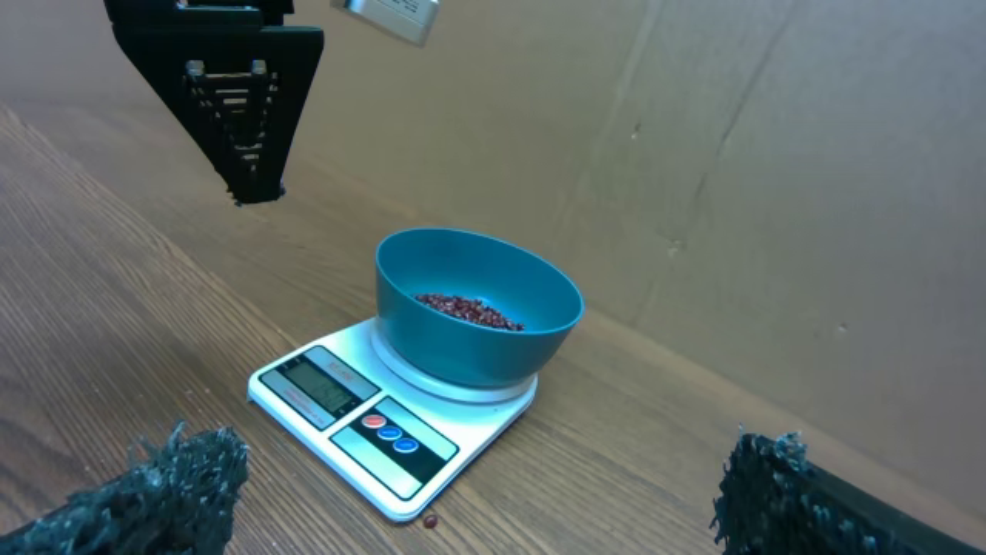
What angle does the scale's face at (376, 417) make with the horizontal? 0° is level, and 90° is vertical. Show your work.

Normal (right, down, forward): [0.23, -0.85, -0.48]
Up: [0.28, -0.87, -0.39]
Result: 6°

